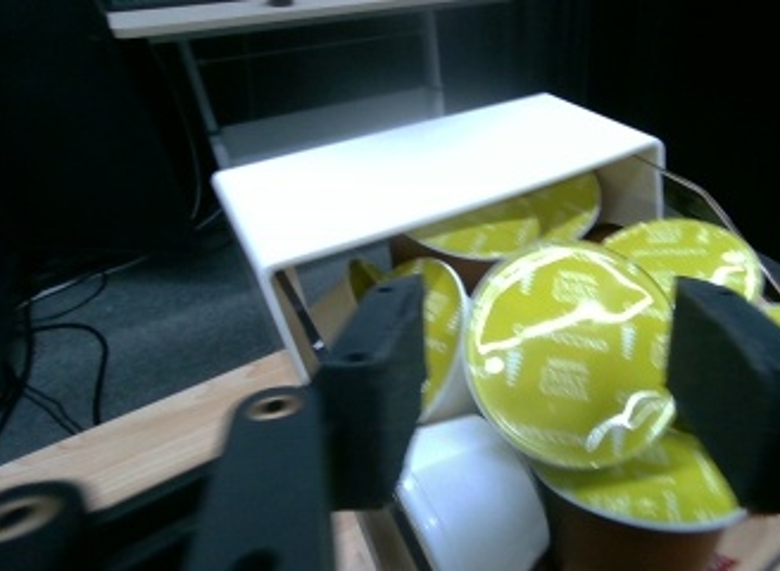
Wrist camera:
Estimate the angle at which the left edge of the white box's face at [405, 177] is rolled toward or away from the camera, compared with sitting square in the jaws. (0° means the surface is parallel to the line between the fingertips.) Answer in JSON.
{"direction": "none", "degrees": 0}
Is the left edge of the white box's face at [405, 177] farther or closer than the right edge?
farther
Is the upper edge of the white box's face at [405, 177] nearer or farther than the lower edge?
farther
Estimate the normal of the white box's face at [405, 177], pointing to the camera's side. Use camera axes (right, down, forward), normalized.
x=-0.13, y=-0.79, z=-0.60
